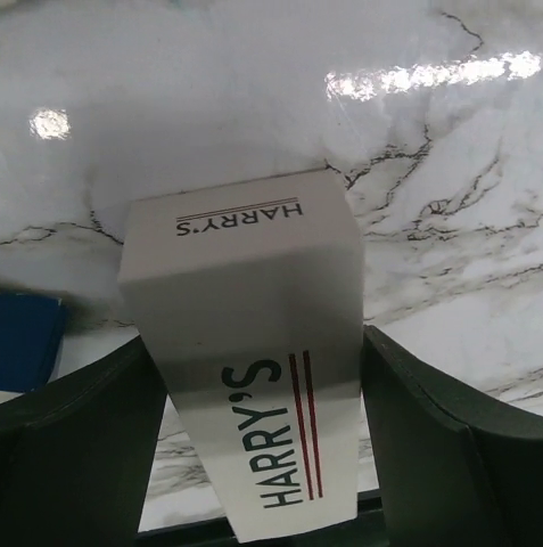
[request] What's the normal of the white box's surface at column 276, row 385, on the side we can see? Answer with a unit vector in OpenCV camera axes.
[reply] (0.13, 0.62, -0.77)
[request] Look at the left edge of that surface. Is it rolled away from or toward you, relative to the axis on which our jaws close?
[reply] toward me
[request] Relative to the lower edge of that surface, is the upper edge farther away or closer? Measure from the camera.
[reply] closer
